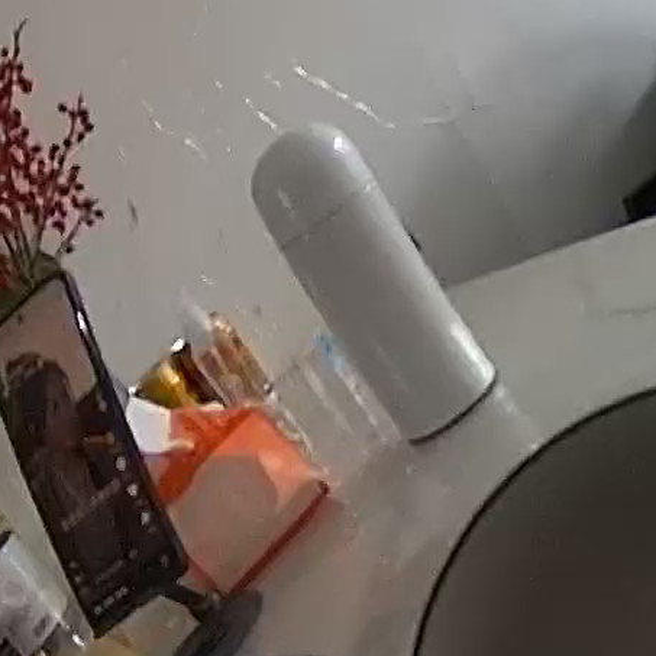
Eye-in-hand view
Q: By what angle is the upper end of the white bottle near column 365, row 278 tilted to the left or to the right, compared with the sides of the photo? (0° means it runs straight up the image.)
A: 31° left
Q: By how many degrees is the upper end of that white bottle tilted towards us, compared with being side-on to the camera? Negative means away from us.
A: 7
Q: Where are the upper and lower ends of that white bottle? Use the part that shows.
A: column 282, row 133 and column 456, row 420
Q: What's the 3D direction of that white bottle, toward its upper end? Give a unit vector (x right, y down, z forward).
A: [-0.56, -0.82, -0.13]
